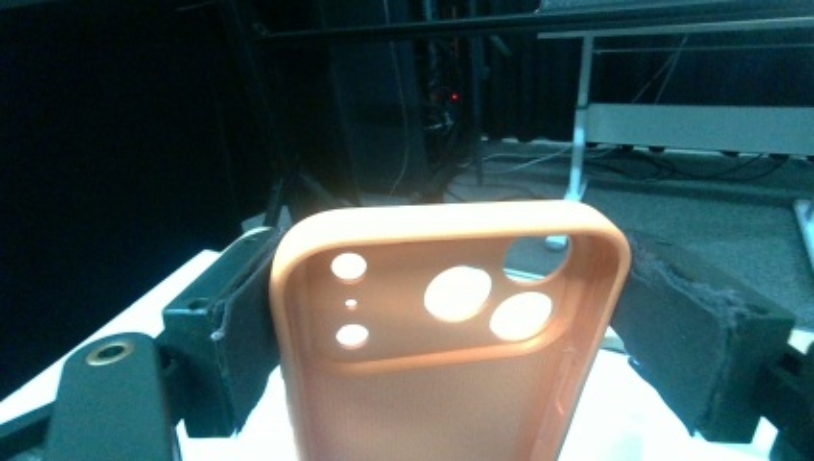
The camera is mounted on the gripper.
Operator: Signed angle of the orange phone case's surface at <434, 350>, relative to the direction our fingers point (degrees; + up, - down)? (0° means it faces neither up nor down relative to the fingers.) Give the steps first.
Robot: Normal (right, down, forward): x=0.10, y=0.38, z=-0.92
Fingers: x=-0.01, y=-0.31, z=0.95
Result: -4
